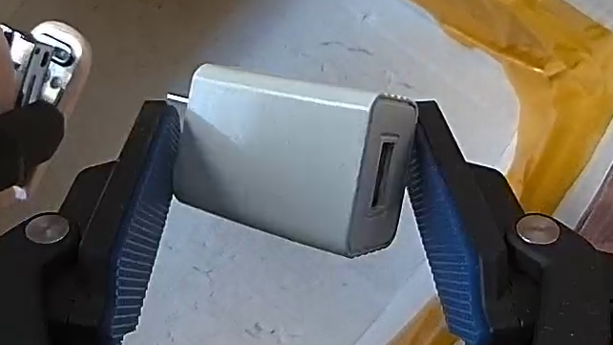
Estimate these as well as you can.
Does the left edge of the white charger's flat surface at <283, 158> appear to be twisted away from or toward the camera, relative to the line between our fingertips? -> away
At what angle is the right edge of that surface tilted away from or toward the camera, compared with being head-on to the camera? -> 32° toward
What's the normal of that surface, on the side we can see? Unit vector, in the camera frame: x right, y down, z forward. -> [-0.50, 0.12, -0.86]
